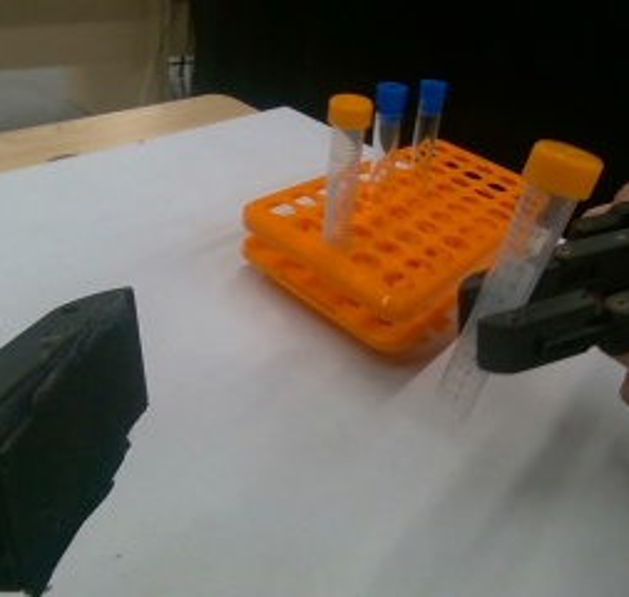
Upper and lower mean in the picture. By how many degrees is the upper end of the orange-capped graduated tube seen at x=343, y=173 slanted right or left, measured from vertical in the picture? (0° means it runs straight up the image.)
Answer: right by 6 degrees
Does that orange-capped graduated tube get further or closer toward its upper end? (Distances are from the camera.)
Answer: closer
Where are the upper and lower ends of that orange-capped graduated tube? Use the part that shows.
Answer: x=352, y=94 and x=335, y=247
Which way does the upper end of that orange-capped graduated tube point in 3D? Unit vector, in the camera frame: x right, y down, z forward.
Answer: [0.07, -0.77, -0.64]
